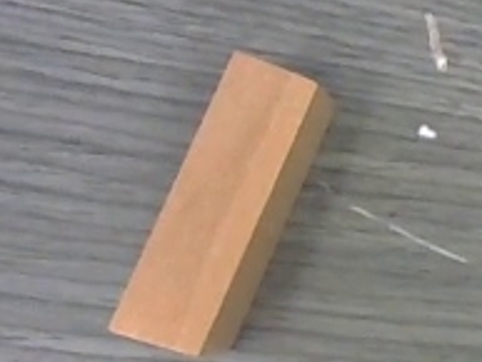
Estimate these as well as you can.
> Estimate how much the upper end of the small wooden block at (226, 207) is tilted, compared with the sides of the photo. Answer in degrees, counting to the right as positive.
23
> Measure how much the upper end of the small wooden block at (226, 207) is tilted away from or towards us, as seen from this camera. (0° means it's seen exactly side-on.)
0°
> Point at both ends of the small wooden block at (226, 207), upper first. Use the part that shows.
(285, 70) and (166, 348)
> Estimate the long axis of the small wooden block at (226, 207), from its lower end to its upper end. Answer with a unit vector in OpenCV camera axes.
[0.36, -0.93, 0.03]
